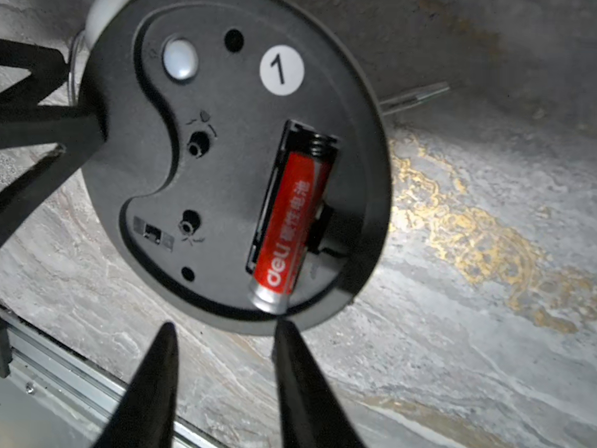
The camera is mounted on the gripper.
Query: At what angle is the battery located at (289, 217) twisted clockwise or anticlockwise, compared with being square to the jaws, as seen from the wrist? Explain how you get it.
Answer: Ends: upper (312, 129); lower (264, 311)
Axis, lower to upper (right, down, forward): x=0.28, y=-0.88, z=-0.38
Fingers: x=-0.15, y=-0.62, z=0.77
Result: Clockwise by 13 degrees.
